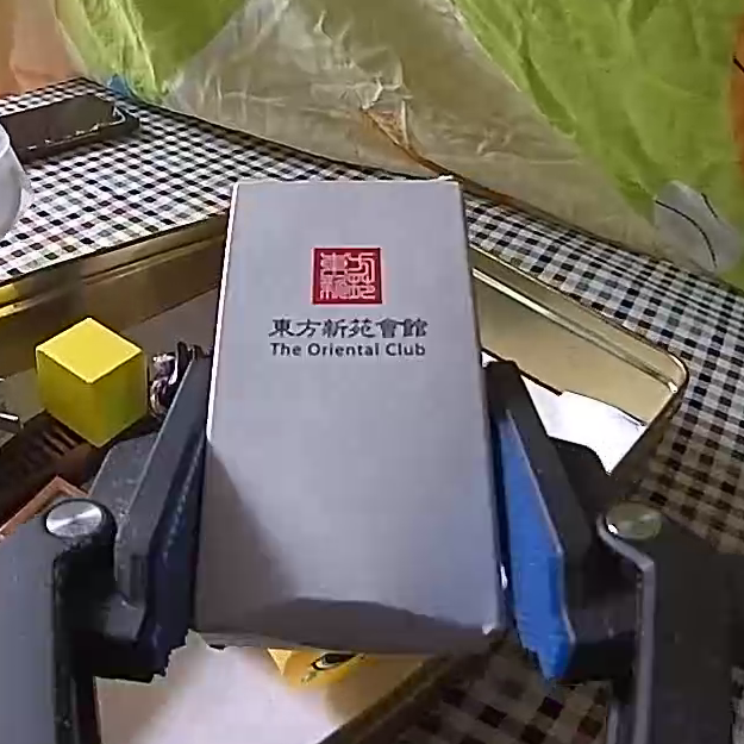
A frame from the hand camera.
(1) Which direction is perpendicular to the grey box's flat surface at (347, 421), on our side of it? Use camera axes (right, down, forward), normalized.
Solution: x=-0.01, y=-0.42, z=-0.91
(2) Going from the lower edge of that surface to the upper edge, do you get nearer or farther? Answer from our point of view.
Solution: farther
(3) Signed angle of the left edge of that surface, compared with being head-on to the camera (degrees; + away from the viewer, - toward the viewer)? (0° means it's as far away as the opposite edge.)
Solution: 2
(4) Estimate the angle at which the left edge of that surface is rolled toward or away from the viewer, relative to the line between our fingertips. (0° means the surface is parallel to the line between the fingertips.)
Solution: 2 degrees away from the viewer
